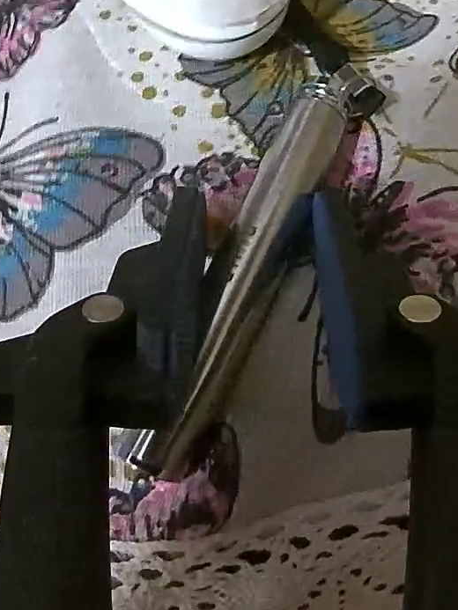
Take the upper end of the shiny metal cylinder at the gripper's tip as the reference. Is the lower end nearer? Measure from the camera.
Yes.
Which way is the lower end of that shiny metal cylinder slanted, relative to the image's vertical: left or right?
Left.
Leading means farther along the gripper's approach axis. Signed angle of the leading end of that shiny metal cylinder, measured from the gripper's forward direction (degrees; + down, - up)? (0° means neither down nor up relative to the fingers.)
-42
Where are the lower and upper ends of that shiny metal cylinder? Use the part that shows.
<170, 481> and <328, 60>
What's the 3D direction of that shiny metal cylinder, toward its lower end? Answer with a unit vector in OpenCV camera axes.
(-0.35, 0.93, -0.14)
